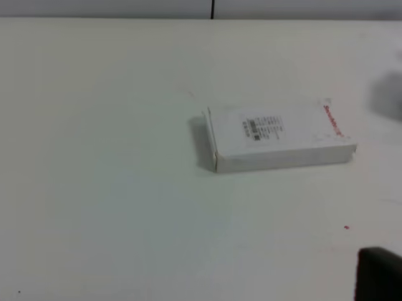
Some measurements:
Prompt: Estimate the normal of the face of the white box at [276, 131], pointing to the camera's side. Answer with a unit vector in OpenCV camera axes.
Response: x=0.08, y=-0.70, z=-0.71

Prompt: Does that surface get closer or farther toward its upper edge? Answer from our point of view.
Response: Farther.

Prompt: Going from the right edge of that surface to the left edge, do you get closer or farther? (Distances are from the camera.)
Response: Closer.

